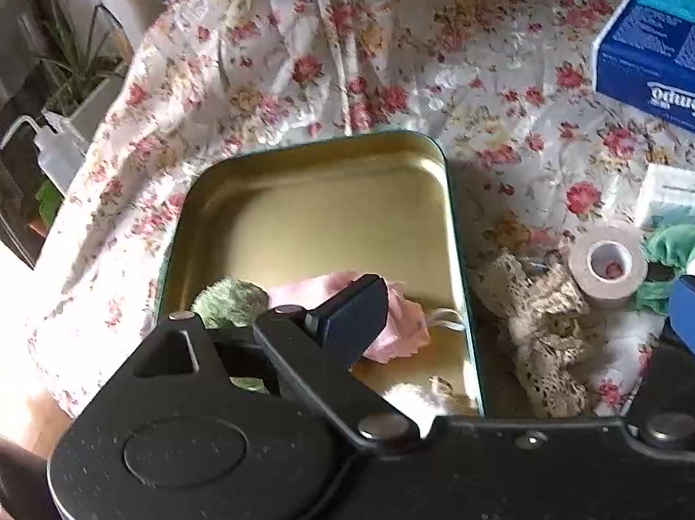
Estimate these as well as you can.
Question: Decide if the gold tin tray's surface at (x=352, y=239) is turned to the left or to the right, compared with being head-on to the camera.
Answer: left

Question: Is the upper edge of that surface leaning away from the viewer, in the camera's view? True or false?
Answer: true

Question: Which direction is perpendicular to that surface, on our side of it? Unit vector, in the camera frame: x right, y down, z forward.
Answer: [-0.32, -0.45, -0.83]

